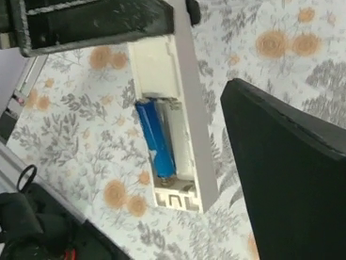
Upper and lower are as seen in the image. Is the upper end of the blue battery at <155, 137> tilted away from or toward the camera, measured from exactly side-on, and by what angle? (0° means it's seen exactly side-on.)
toward by 19 degrees
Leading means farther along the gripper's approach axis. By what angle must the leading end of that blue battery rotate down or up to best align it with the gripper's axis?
turn it down by 44 degrees
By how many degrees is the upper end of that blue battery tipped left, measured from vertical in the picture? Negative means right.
18
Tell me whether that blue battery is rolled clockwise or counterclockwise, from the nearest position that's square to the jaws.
counterclockwise
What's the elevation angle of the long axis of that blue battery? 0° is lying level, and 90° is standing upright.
32 degrees
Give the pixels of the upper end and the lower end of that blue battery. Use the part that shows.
<143, 98> and <169, 179>
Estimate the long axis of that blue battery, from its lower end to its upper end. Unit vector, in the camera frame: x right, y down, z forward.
[-0.28, -0.91, -0.32]
